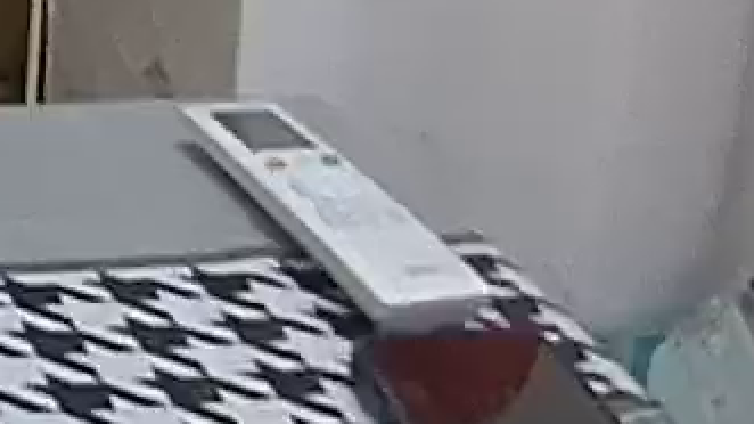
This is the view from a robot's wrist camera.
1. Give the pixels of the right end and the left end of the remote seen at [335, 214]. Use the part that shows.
[472, 338] and [193, 95]
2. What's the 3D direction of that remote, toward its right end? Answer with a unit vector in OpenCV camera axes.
x=0.52, y=0.40, z=-0.75
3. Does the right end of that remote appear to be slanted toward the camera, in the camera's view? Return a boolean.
true
